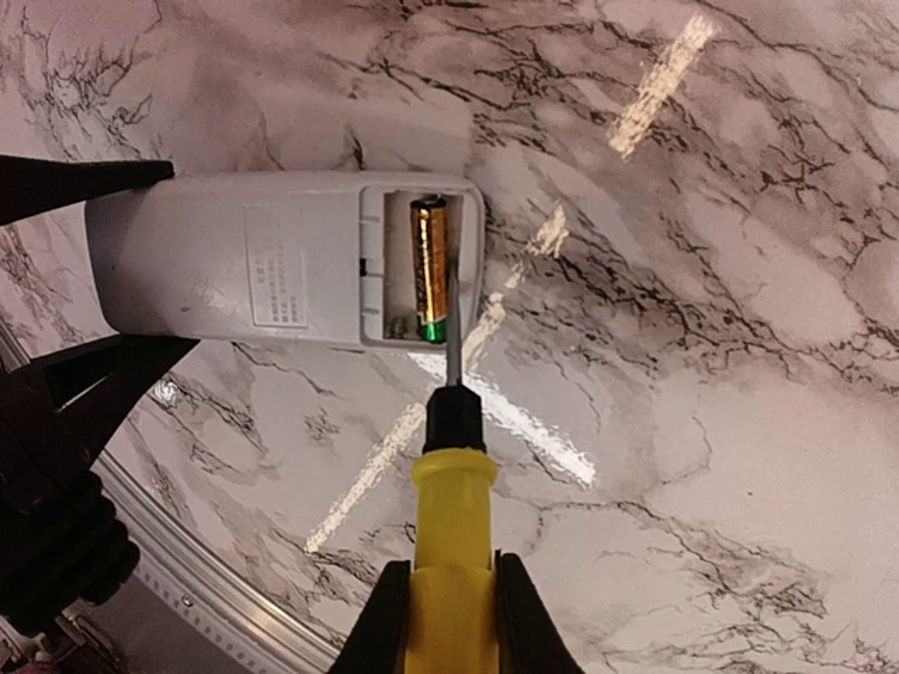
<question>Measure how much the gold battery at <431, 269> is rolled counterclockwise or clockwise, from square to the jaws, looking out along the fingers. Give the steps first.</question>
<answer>Ends: lower <433, 342>; upper <429, 197>
Axis, upper to lower (right, down, forward): [0.01, 0.89, 0.45]
Fingers: [-0.02, -0.45, 0.89]
Result: Counterclockwise by 1°.</answer>
